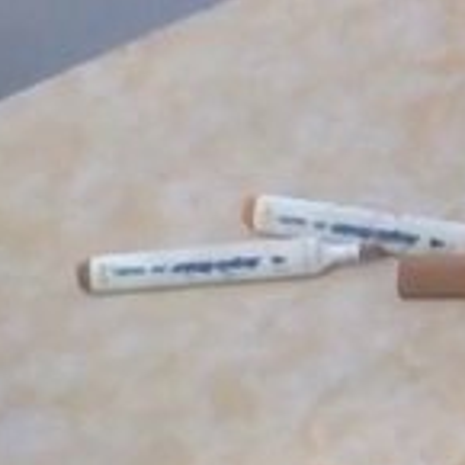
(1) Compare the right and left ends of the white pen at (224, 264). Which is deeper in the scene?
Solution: The left end
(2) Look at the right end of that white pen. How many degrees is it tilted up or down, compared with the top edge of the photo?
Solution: 5° up
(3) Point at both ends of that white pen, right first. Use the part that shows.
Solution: (380, 251) and (78, 276)
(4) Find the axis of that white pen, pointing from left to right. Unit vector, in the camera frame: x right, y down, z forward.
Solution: (0.94, -0.04, -0.33)
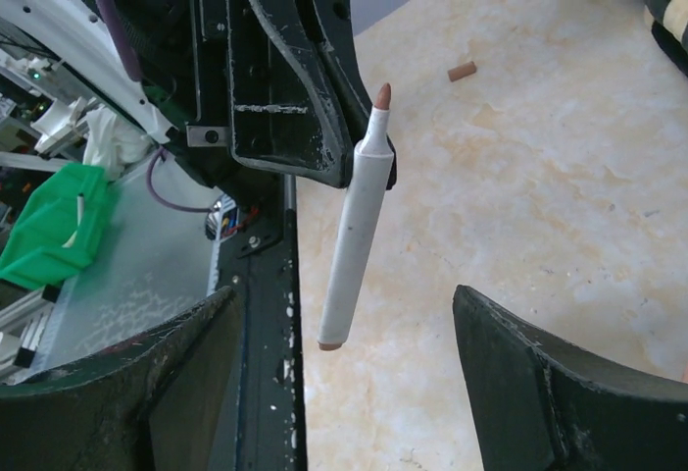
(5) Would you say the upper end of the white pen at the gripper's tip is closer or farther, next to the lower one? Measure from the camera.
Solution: Closer
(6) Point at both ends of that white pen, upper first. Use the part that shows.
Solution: (388, 84) and (330, 351)
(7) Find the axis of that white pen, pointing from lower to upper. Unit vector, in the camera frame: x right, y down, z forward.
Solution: (0.17, -0.85, -0.50)
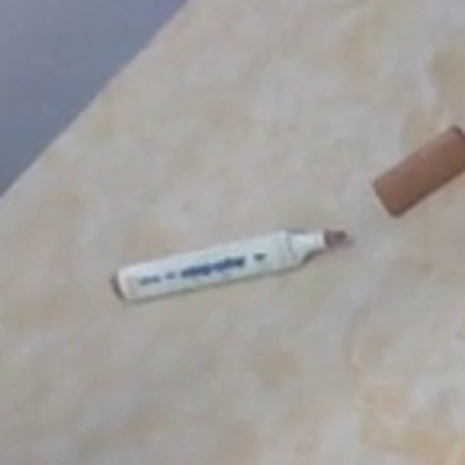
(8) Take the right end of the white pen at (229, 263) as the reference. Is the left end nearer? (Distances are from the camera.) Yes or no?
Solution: No
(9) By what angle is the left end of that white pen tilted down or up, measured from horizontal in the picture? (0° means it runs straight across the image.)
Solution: 13° down
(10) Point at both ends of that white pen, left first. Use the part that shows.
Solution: (114, 288) and (348, 236)
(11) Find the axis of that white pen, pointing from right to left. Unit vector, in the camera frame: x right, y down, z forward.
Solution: (-0.74, 0.16, 0.66)
